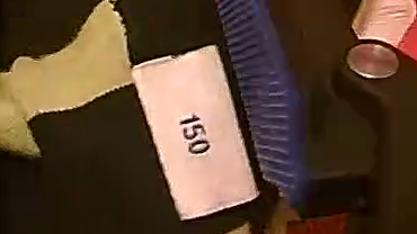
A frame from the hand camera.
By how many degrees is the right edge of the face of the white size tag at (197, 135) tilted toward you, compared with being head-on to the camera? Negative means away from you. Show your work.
Normal (right, down, forward): x=0.13, y=-0.11, z=-0.98
Result: -7

